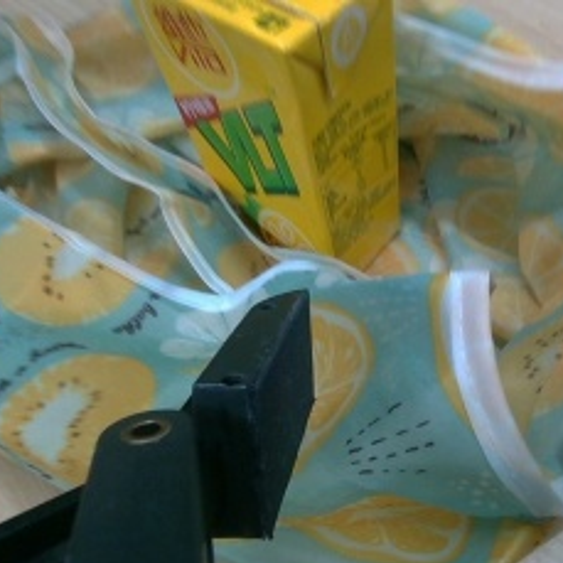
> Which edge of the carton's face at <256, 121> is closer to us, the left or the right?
right
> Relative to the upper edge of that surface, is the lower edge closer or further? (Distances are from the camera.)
further
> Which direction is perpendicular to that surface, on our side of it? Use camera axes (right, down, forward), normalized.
x=-0.64, y=0.68, z=-0.35
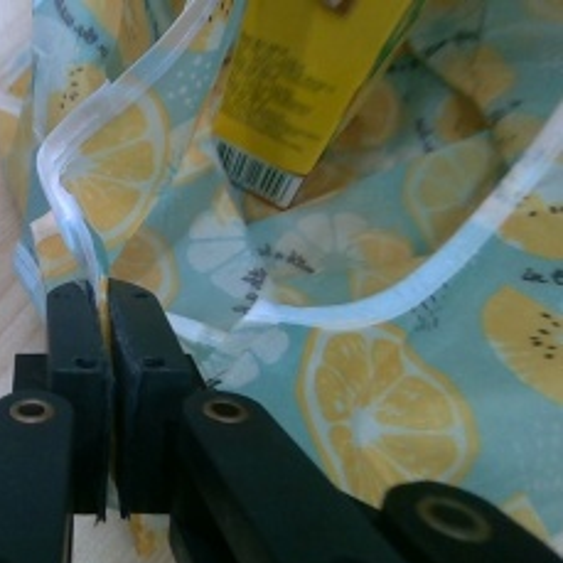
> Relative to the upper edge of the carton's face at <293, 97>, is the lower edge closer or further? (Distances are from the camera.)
further
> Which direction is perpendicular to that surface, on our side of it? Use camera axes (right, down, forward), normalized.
x=-0.36, y=0.73, z=-0.58
